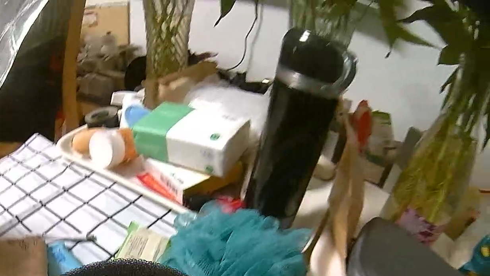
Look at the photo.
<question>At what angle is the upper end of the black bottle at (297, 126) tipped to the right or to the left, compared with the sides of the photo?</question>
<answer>17° right.</answer>
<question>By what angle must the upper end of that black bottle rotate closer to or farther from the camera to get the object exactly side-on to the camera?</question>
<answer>Turn it 24° farther from the camera.</answer>
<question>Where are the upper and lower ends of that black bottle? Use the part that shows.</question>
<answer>(321, 33) and (266, 219)</answer>
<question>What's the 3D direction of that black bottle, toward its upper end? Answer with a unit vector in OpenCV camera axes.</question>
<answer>[0.20, -0.87, -0.45]</answer>
